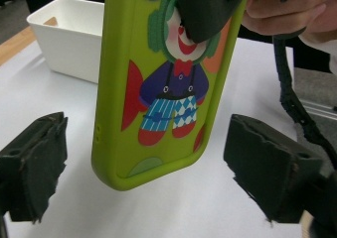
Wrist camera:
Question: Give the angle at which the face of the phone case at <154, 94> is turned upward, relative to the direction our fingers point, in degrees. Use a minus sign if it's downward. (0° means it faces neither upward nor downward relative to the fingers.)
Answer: -9

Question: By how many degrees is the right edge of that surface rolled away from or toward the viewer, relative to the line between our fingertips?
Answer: Away by 36 degrees

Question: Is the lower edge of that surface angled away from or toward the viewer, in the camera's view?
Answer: Away

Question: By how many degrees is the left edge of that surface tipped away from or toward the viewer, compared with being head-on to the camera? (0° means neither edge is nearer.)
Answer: Toward by 45 degrees

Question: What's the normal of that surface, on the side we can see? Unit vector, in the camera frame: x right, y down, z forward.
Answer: (0.71, 0.36, -0.60)

